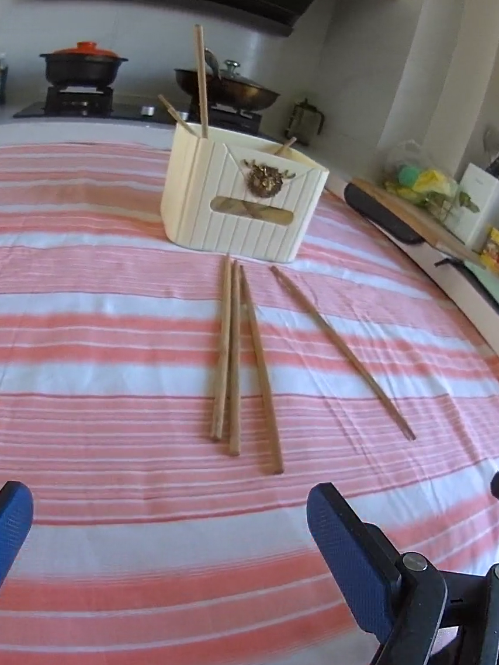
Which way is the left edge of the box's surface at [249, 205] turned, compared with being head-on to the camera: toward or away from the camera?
toward
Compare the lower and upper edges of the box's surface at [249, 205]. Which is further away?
lower
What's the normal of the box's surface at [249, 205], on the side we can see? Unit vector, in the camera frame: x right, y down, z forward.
x=0.25, y=0.67, z=-0.70
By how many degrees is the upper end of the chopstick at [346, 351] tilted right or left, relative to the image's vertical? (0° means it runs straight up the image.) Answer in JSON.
{"direction": "left", "degrees": 39}
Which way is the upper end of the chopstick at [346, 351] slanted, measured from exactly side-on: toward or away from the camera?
away
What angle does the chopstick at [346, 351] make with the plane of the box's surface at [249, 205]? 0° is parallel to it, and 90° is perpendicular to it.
74°
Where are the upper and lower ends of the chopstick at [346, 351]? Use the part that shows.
[271, 266] and [413, 441]
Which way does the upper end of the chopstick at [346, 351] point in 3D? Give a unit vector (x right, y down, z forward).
x=-0.48, y=-0.66, z=0.57
